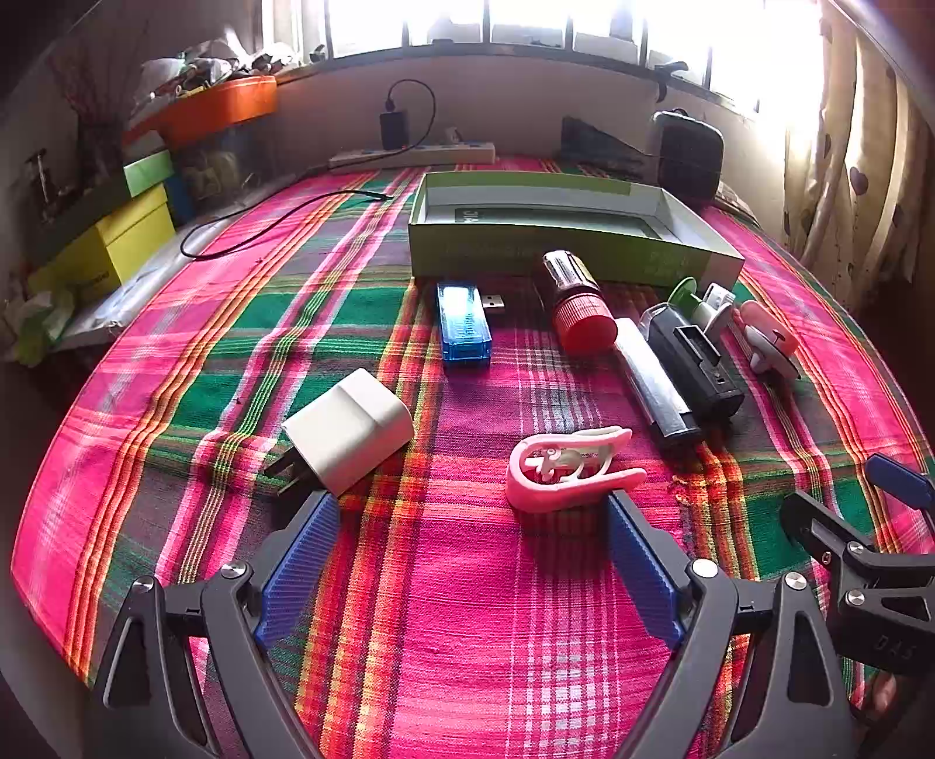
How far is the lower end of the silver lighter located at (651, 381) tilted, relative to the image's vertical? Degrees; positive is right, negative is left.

27

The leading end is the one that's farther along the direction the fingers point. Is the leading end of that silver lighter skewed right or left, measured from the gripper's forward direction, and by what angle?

Left by 5 degrees.

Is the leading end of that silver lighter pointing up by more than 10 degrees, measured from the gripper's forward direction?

Yes.

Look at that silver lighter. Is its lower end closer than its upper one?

Yes.

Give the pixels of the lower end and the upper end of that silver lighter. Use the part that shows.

(681, 445) and (616, 319)

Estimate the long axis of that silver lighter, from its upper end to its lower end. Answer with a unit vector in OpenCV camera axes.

(0.07, 0.72, -0.69)

